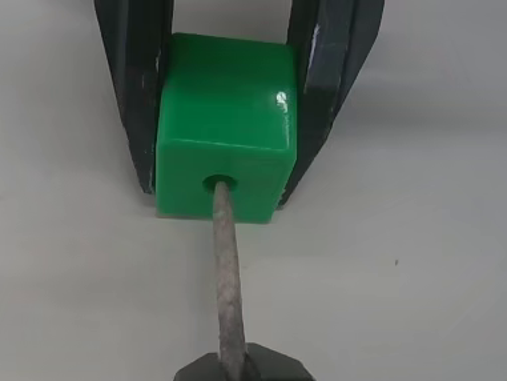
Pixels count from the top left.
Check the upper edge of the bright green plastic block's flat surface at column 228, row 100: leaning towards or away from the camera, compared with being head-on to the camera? away
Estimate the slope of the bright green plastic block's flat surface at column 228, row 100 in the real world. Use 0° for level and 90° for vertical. 9°
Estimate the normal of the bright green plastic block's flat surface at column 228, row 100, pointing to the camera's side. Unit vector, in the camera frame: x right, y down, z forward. [0.16, -0.43, -0.89]
